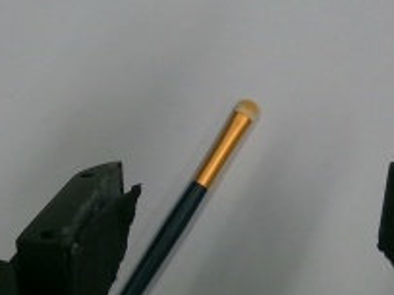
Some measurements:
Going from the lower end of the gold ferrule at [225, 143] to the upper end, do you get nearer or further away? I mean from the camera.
further away

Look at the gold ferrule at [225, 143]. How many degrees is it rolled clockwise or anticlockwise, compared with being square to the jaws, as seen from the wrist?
clockwise by 35°

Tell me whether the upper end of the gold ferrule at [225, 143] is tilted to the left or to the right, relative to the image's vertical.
right

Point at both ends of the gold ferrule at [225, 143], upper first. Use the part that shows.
[251, 101] and [200, 184]

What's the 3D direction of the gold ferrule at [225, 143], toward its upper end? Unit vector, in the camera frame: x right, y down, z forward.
(0.52, -0.83, 0.19)

